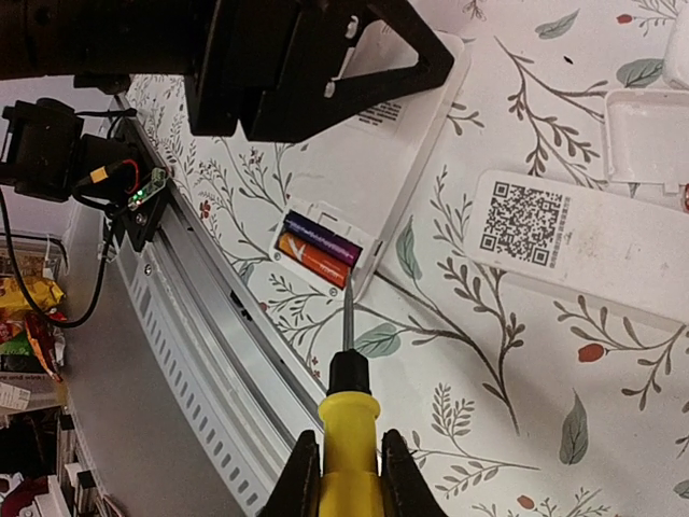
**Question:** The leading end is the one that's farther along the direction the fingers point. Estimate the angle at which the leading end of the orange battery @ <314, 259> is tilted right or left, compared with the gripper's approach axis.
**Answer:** Left by 54 degrees

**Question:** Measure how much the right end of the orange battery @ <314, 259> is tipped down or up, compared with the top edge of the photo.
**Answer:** Down by 32 degrees

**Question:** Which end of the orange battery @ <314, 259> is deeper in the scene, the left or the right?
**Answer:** Left

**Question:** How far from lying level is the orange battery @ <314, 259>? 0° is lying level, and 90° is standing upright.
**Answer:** 7 degrees

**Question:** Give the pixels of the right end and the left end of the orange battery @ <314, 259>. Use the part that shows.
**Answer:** <348, 280> and <280, 238>

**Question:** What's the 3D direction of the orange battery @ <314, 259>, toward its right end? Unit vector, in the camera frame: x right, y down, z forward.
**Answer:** [0.78, 0.46, -0.42]

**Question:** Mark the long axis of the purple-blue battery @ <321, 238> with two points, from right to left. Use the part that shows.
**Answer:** <358, 258> and <285, 218>

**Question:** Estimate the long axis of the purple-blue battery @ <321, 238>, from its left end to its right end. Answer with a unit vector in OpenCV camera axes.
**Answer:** [0.79, 0.44, -0.42]

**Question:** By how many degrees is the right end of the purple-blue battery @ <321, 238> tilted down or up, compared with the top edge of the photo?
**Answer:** Down by 29 degrees

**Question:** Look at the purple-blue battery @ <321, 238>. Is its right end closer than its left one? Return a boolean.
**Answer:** True

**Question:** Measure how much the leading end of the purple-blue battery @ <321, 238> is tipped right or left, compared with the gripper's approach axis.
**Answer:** Left by 54 degrees

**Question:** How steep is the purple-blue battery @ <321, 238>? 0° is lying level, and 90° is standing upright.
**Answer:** 7 degrees

